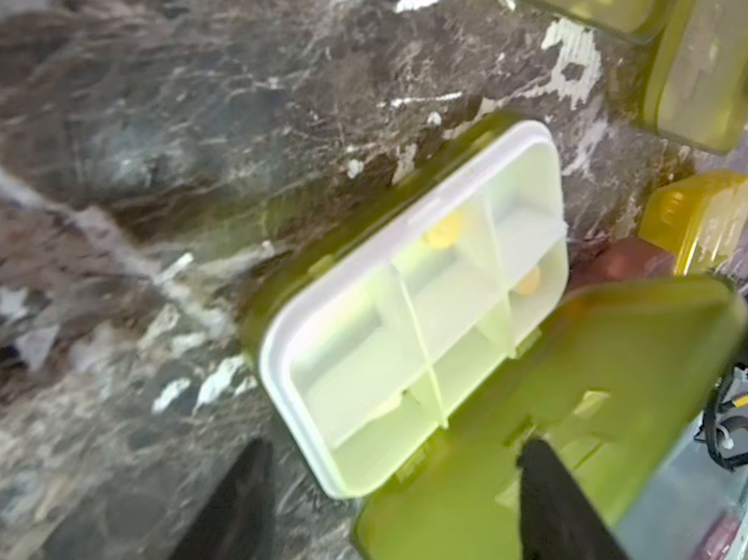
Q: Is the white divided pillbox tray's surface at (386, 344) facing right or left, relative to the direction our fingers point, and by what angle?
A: right by 37°
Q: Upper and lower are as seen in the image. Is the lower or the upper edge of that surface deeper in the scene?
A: lower
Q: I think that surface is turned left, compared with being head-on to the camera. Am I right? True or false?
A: false
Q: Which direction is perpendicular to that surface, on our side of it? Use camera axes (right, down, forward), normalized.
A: x=0.56, y=0.38, z=-0.73
